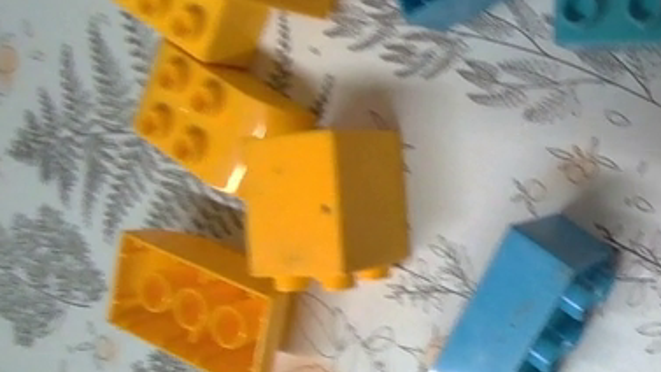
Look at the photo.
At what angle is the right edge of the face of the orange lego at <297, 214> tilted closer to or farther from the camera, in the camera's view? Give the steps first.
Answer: Normal (right, down, forward): [-0.63, 0.04, -0.77]
Result: 42° closer to the camera.
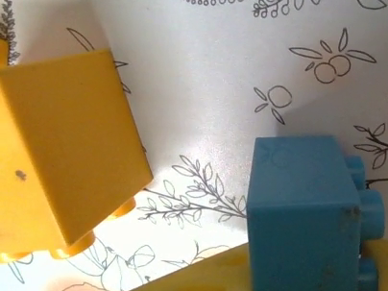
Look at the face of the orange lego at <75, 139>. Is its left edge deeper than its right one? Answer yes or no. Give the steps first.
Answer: Normal (right, down, forward): [0.85, -0.12, -0.52]
Result: No.
